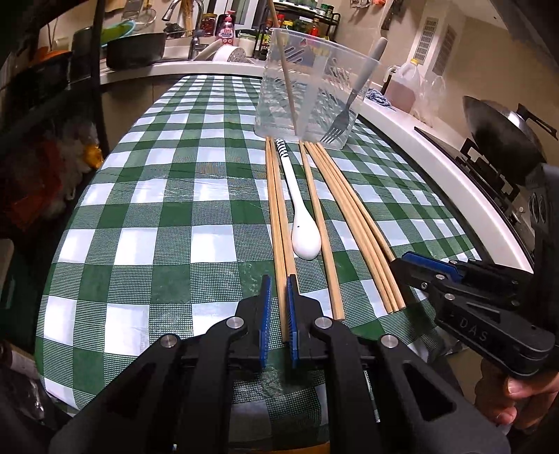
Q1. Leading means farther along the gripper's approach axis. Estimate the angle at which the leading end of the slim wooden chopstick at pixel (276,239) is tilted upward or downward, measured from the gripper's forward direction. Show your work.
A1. Ends: upper (267,137); lower (286,341)
Axis, lower to upper (right, down, forward): [-0.08, -0.75, 0.66]
Fingers: [-0.01, -0.26, 0.96]
Result: 33 degrees upward

